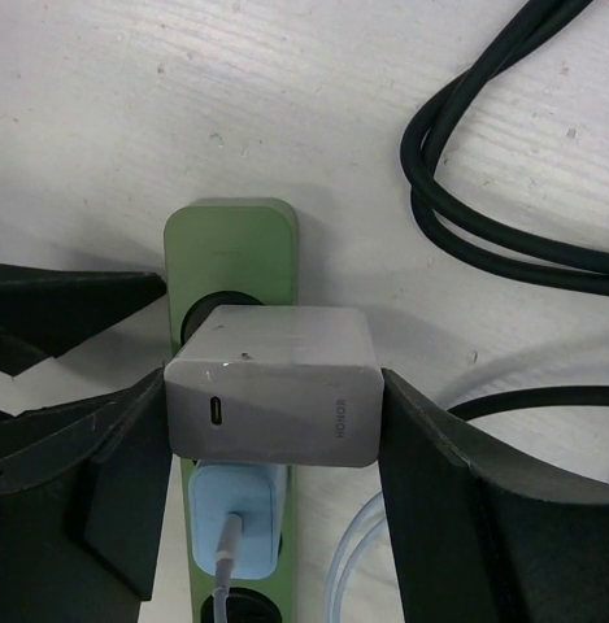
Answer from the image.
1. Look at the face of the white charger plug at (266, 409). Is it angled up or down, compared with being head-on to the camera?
down
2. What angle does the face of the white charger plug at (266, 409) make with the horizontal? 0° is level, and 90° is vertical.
9 degrees
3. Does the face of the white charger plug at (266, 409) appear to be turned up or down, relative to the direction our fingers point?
up
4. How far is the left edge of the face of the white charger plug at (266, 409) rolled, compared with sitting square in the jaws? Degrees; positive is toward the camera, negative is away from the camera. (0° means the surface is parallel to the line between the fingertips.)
-6
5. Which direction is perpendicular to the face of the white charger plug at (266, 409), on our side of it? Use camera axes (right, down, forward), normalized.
x=-0.06, y=0.22, z=-0.97
